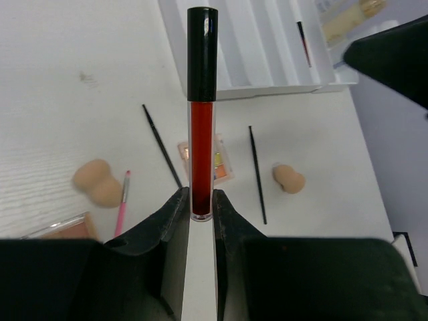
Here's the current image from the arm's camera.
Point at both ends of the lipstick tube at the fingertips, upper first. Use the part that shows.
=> x=203, y=7 and x=200, y=221
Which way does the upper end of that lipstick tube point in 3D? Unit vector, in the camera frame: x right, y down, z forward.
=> [0.03, -0.93, -0.37]
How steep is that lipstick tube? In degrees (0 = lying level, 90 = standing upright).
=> 29 degrees.
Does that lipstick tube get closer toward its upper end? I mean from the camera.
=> Yes.
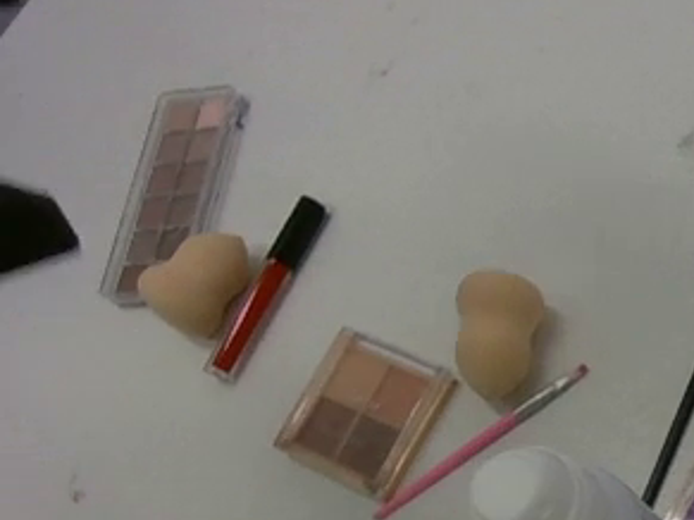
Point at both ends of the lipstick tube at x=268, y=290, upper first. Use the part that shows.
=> x=317, y=201 and x=218, y=378
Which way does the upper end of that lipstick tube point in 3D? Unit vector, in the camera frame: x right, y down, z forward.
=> [0.49, -0.85, 0.18]
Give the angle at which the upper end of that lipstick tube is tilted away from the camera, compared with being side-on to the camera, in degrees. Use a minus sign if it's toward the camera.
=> 7
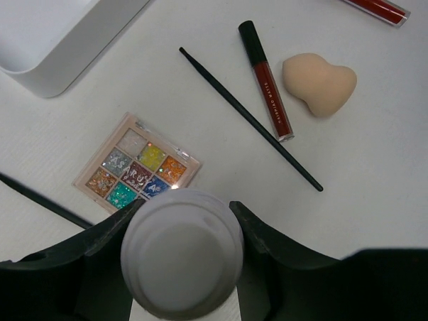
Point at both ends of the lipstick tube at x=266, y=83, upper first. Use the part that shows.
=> x=244, y=22 and x=287, y=140
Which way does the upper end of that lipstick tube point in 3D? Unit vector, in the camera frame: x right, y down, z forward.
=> [-0.31, -0.94, 0.13]
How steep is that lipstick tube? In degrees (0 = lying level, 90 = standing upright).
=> 1 degree.
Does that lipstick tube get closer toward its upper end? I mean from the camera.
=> No.
